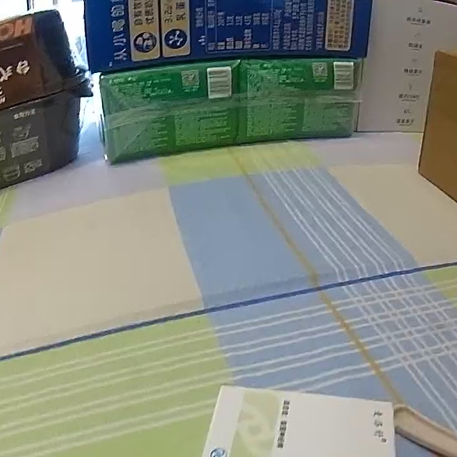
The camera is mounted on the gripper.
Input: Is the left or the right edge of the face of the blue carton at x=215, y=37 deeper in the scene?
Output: Right.
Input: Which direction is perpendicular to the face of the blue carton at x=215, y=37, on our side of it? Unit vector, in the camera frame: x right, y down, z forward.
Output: x=0.25, y=0.45, z=-0.86
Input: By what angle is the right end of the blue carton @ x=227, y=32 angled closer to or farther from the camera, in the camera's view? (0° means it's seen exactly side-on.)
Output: 15 degrees farther.
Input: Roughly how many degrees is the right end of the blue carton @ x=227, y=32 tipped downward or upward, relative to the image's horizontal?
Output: 0 degrees.
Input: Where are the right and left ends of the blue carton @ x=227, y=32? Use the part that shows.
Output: x=369, y=42 and x=85, y=43
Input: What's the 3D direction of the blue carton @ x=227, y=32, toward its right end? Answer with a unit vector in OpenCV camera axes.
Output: x=0.97, y=-0.11, z=0.23
